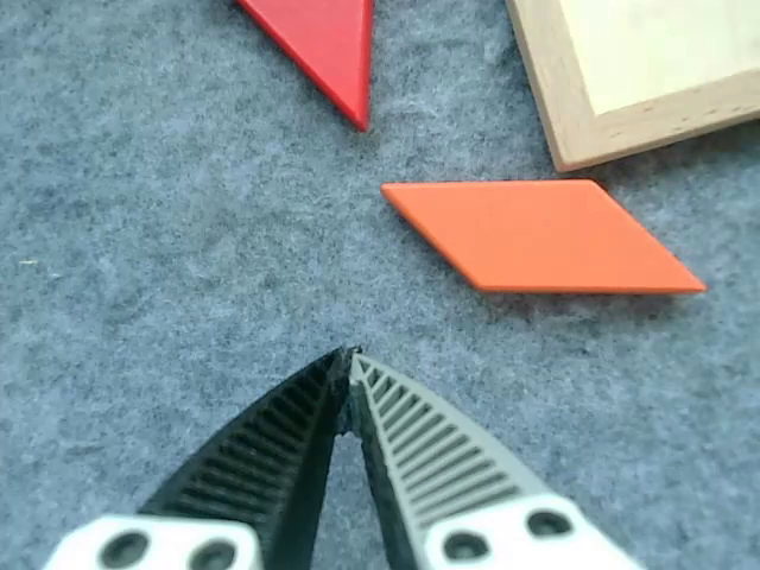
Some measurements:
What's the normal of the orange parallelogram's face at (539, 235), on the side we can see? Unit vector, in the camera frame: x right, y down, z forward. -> (-0.15, -0.06, -0.99)
